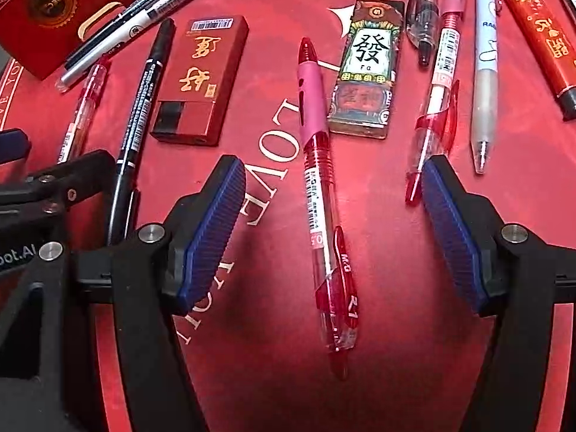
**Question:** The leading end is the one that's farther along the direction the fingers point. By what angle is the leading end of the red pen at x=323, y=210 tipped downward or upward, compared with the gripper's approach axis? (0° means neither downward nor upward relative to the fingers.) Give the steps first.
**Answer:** Ends: upper x=305, y=38; lower x=344, y=378
Axis, lower to upper (right, down, forward): [-0.07, -0.98, 0.21]
Fingers: [0.11, -0.62, 0.78]
Result: Up by 40 deg

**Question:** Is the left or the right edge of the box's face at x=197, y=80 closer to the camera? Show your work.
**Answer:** Normal (right, down, forward): [-0.28, -0.20, -0.94]
Result: Right

